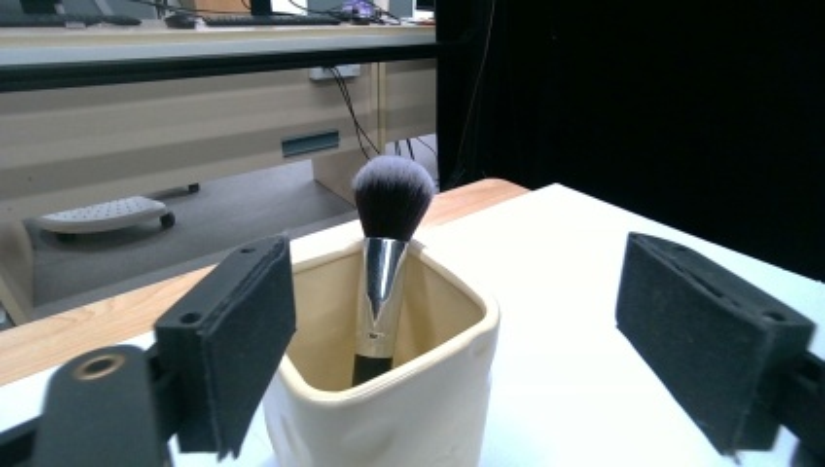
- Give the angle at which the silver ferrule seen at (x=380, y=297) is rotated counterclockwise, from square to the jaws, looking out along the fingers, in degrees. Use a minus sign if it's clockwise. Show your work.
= Ends: upper (x=387, y=239); lower (x=373, y=357)
Axis, lower to upper (right, down, forward): [0.12, -0.99, 0.01]
Fingers: [0.00, -0.30, 0.95]
Result: -7
